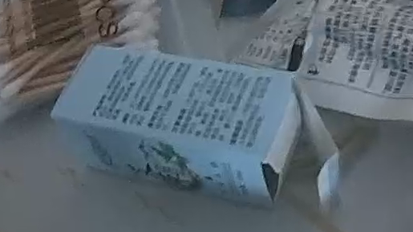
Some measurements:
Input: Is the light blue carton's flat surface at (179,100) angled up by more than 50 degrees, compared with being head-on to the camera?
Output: no
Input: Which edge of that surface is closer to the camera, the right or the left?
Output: right
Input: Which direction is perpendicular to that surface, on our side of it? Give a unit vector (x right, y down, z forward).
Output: [-0.21, -0.62, -0.76]
